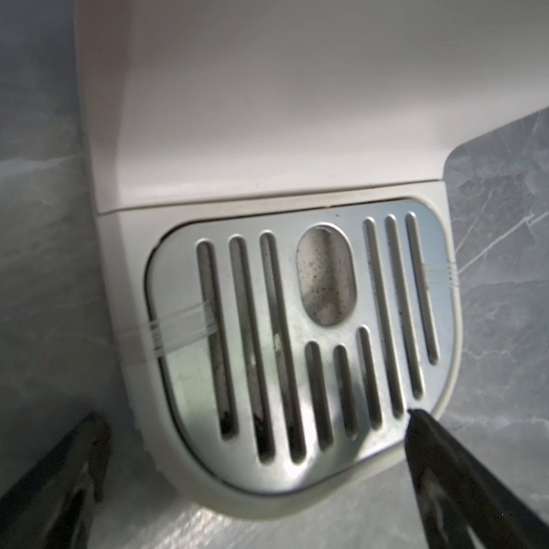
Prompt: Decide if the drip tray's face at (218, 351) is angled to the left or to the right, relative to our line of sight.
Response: right

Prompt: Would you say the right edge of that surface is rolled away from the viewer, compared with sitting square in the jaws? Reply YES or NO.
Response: YES

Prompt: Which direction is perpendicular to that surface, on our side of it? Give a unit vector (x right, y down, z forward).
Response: (0.40, -0.05, -0.91)

